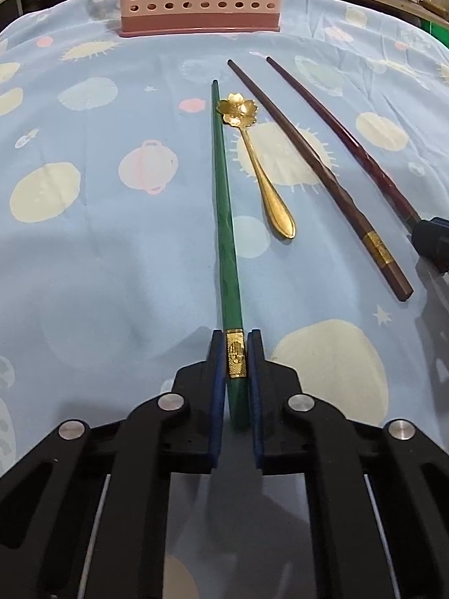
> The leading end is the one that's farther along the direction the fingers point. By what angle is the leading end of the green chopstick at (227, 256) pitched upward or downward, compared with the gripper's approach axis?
up by 41°
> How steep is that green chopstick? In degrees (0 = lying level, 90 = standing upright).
2°
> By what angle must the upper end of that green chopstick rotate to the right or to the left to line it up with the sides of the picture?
turn it right by 5°
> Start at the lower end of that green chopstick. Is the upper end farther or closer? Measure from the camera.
farther
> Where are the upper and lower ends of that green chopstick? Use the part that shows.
(214, 80) and (242, 431)
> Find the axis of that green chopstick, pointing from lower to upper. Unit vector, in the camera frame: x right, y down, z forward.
[-0.06, -0.90, 0.43]
